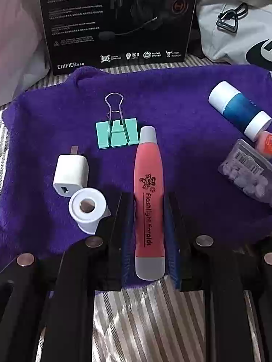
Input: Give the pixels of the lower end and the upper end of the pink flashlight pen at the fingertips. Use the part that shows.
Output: <150, 280> and <146, 126>
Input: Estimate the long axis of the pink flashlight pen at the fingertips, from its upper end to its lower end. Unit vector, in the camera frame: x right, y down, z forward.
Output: [0.01, 0.99, -0.17]
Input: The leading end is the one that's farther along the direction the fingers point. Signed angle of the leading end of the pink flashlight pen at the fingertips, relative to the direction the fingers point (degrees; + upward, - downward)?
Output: 55
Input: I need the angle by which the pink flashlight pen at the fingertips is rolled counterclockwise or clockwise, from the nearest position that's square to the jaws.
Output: 2° counterclockwise
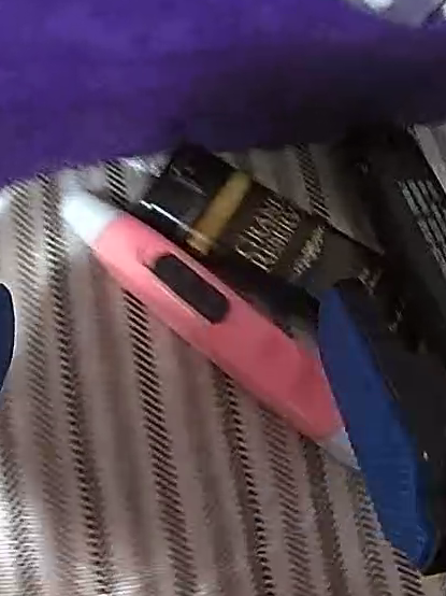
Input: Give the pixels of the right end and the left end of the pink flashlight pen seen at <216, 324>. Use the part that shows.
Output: <366, 450> and <69, 191>
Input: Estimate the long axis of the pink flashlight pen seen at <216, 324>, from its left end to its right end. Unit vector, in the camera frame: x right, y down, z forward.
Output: [0.75, 0.66, -0.10]
